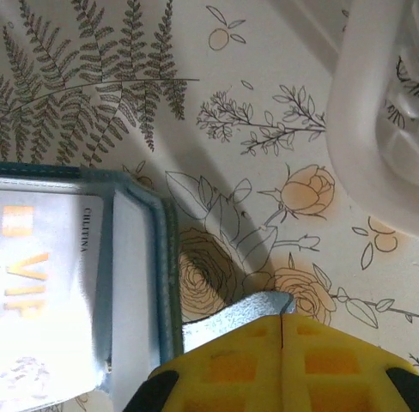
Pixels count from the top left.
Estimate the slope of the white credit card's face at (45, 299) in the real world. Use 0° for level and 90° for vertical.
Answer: 57 deg.
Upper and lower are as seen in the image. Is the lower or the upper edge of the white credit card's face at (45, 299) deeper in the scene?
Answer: The lower edge.
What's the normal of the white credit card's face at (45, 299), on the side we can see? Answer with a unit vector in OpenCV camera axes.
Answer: (0.36, 0.20, -0.91)
